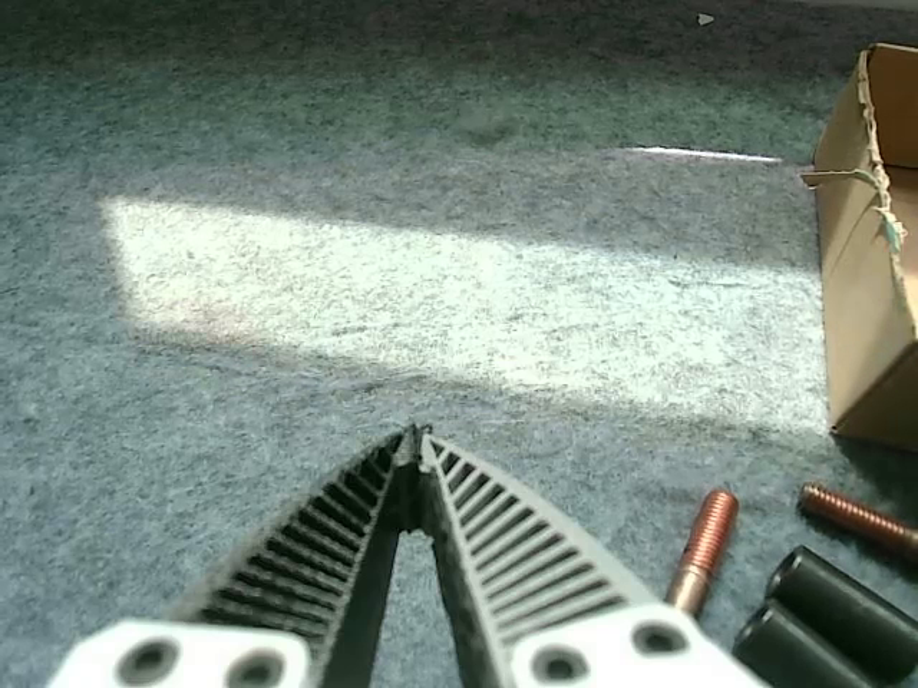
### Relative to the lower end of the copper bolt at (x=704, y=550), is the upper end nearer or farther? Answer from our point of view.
Farther.

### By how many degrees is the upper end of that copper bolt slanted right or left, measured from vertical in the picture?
22 degrees right.

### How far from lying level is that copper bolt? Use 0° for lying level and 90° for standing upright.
5 degrees.

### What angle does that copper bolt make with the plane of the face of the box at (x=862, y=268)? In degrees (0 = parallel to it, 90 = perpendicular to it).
18 degrees.

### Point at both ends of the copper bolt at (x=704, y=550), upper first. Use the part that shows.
(x=728, y=491) and (x=679, y=609)

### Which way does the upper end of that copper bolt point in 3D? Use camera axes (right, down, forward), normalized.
[0.54, -0.62, 0.56]

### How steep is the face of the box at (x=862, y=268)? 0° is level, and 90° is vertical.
87 degrees.

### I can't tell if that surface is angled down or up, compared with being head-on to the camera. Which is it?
Up.

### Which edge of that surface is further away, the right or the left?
Left.

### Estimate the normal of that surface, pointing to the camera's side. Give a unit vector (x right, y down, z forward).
[-0.97, -0.17, 0.20]

